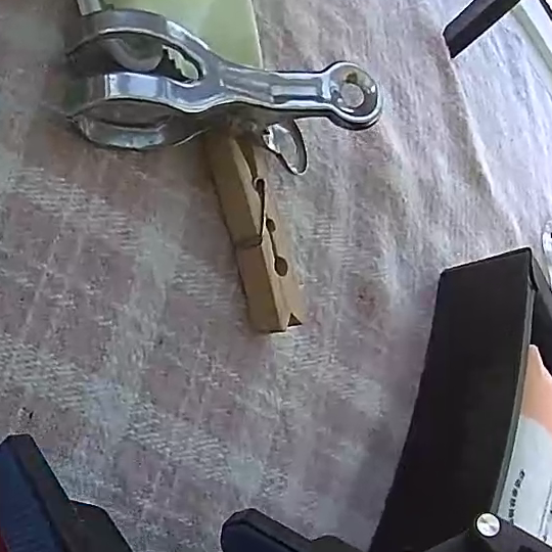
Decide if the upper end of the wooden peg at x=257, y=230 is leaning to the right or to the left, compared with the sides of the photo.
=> Left
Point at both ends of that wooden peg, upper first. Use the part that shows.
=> x=226, y=128 and x=279, y=333
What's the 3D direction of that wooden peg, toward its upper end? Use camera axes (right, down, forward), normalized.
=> (-0.24, -0.97, -0.04)
